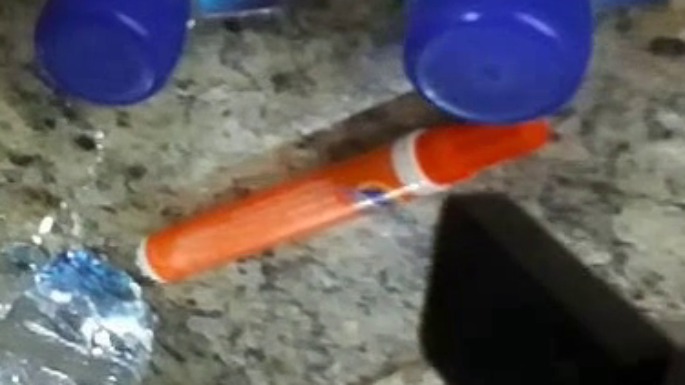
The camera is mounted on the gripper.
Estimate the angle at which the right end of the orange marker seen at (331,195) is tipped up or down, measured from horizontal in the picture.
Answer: 20° up
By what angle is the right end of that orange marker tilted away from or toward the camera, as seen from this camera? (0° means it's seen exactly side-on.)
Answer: 35° toward the camera
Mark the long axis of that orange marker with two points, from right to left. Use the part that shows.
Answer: (545,119) and (137,265)
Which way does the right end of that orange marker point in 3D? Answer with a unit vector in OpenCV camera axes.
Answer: (0.77, -0.30, -0.56)
